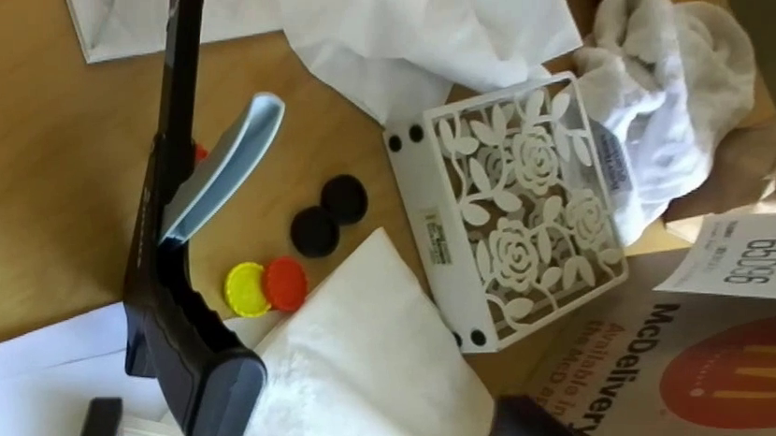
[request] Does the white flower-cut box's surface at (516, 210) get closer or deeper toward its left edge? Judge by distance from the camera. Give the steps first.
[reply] Normal (right, down, forward): [0.69, -0.20, -0.70]
Result: closer
